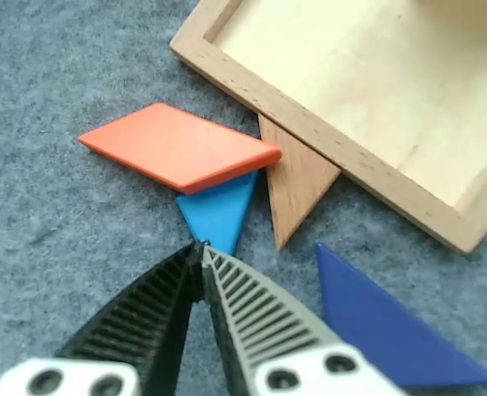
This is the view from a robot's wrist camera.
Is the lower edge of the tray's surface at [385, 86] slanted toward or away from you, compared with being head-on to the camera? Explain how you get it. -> Normal (right, down, forward): x=-0.08, y=-0.07, z=-0.99
Result: Toward me.
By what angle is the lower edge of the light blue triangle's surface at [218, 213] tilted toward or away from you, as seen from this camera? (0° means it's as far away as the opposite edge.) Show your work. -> Normal (right, down, forward): x=-0.11, y=-0.10, z=-0.99
Result: Toward me by 3 degrees.
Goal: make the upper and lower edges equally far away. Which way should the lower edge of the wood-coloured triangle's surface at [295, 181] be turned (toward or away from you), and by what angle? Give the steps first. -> Normal (right, down, forward): x=-0.11, y=-0.08, z=-0.99
Result: Turn it away from me by 7 degrees.
